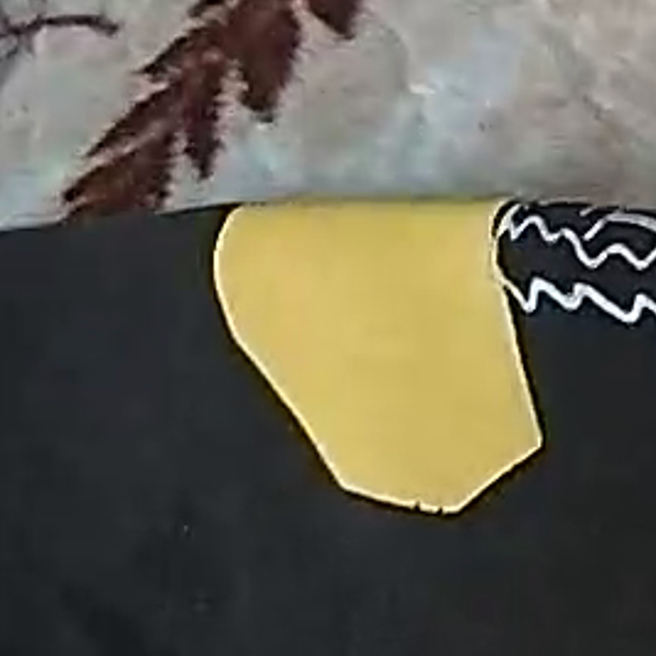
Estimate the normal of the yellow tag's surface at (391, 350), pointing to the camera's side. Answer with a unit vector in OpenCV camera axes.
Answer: (-0.67, -0.32, -0.67)
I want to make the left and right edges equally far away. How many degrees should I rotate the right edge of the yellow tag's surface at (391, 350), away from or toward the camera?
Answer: Turn it 43° away from the camera
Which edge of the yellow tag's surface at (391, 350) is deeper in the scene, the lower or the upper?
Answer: Upper
